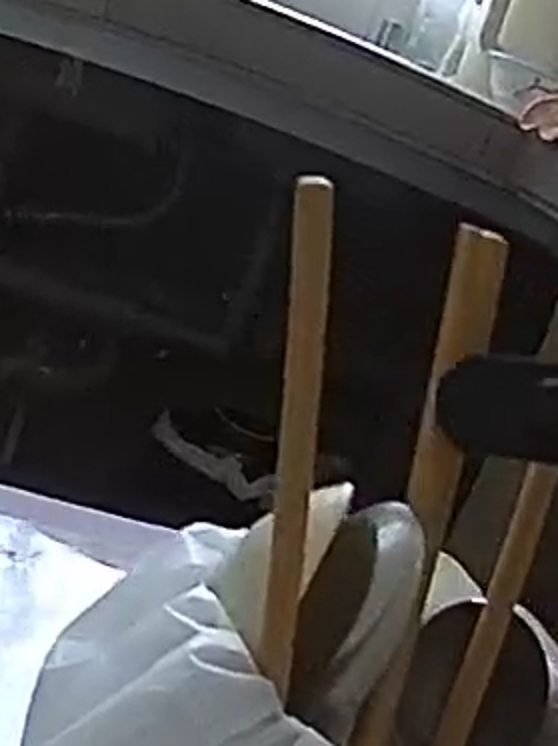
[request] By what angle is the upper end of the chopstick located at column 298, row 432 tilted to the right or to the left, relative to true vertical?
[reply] 18° left
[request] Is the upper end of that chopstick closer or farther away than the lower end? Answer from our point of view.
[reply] closer
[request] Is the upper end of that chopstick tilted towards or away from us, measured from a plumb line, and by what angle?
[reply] 2° away
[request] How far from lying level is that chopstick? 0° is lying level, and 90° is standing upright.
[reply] 72°
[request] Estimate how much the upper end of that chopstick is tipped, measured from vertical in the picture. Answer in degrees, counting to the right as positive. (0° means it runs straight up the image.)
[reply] 5
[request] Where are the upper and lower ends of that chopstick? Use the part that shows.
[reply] column 315, row 175 and column 270, row 689
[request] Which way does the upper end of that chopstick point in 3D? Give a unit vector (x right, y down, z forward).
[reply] [0.08, -0.98, -0.18]
